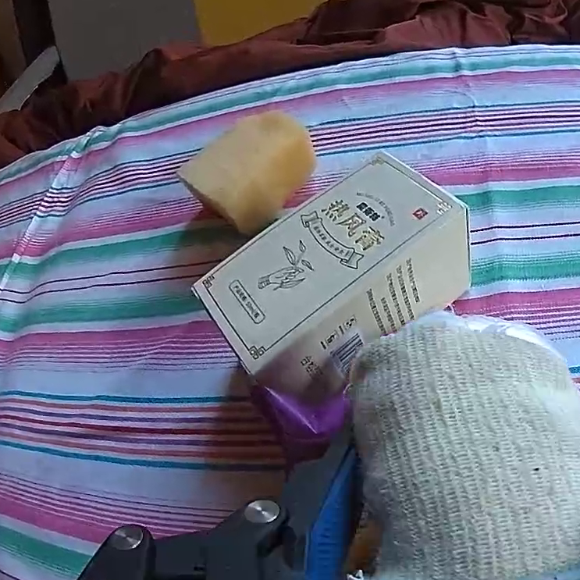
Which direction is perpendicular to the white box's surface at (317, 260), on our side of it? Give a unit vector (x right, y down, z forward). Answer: (-0.33, -0.56, -0.76)
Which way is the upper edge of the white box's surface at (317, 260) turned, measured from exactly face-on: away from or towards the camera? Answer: Away
